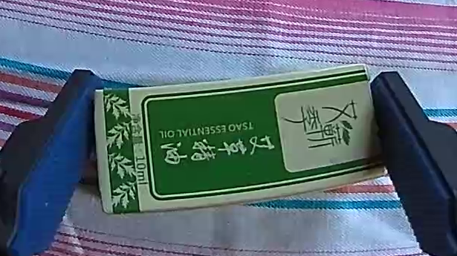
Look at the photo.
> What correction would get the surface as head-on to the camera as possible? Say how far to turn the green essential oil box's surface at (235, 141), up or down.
Turn it 4 deg down.
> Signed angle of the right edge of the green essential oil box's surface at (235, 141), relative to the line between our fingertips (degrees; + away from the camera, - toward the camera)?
3
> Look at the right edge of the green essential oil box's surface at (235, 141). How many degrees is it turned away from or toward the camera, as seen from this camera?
3 deg away.
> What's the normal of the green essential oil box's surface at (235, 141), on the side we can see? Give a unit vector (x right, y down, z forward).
[0.04, -0.09, -0.99]
